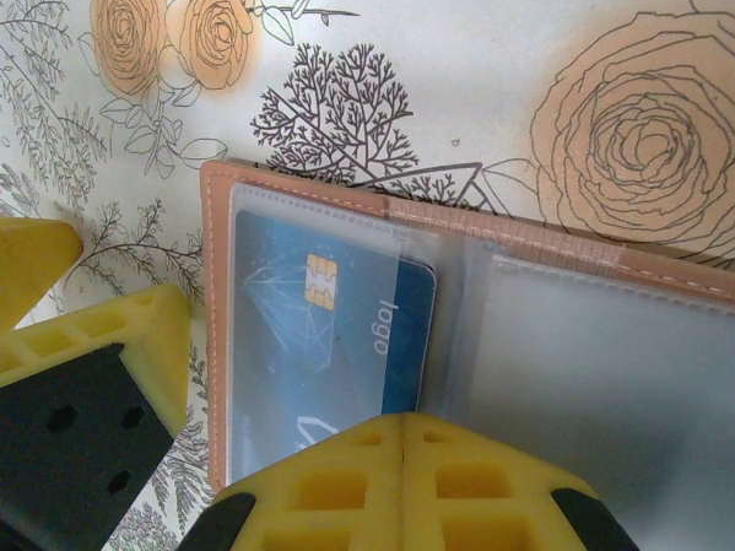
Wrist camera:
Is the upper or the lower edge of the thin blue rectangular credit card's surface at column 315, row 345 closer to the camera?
upper
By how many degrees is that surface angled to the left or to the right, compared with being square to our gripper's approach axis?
35° left
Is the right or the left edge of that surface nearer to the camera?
right
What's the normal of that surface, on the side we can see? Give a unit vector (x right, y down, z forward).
[-0.61, 0.21, -0.77]
